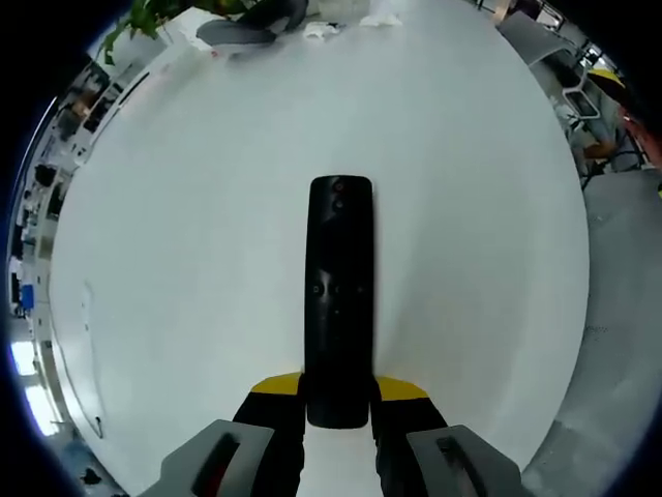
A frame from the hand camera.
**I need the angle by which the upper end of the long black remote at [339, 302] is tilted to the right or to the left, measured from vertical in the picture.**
Right by 2°.

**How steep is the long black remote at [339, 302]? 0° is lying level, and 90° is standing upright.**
0°.

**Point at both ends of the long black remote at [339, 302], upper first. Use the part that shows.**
[343, 175] and [336, 428]

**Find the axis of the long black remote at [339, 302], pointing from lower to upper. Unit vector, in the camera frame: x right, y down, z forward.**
(0.03, -0.98, 0.18)

